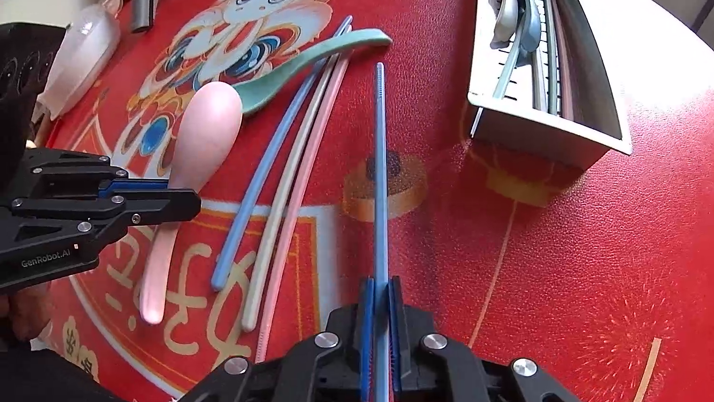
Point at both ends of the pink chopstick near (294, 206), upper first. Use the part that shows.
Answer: (346, 54) and (258, 362)
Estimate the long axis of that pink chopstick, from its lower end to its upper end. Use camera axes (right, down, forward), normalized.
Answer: x=0.22, y=-0.93, z=0.29
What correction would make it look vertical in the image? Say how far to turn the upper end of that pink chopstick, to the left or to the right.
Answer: Turn it 16 degrees to the left
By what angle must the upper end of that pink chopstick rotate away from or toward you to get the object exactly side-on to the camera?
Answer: Turn it 17 degrees toward me
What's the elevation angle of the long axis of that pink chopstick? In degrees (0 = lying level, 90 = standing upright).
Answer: 0 degrees
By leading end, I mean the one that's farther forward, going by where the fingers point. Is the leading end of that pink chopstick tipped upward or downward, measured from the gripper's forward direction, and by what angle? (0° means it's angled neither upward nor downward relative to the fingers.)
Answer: 59 degrees upward
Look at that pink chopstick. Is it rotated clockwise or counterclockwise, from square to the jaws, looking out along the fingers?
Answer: Clockwise
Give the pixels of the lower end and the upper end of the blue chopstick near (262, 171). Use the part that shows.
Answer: (215, 290) and (323, 58)
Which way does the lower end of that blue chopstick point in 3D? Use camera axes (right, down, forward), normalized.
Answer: x=-0.33, y=0.90, z=-0.28
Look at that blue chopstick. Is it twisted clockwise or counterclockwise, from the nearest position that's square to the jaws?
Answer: Clockwise
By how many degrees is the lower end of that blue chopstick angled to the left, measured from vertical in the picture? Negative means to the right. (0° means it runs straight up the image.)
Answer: 25
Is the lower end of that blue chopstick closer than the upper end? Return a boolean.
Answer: True
